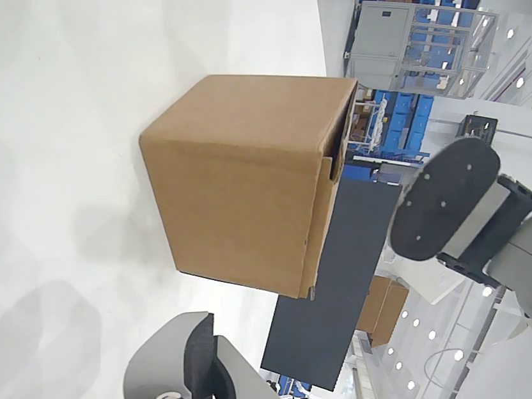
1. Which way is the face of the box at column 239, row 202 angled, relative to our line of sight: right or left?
Left
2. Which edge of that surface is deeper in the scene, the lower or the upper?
Lower
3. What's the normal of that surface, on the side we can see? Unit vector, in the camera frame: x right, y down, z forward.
x=-0.29, y=0.52, z=-0.80
